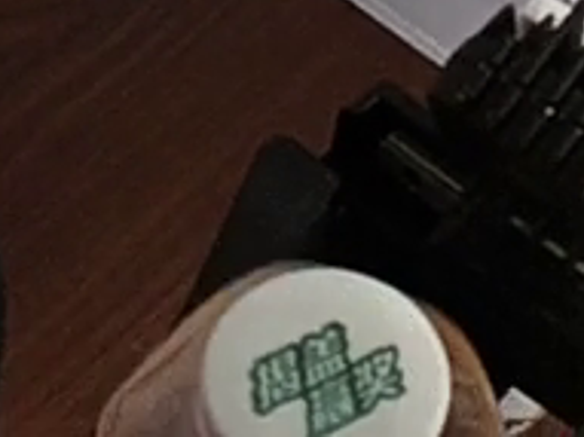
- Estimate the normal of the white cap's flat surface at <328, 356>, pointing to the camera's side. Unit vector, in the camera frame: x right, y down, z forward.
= (0.07, -0.42, -0.90)
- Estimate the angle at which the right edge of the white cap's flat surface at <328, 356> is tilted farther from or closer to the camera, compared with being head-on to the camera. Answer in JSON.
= {"direction": "farther", "degrees": 6}
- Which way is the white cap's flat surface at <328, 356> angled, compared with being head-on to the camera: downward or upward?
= up
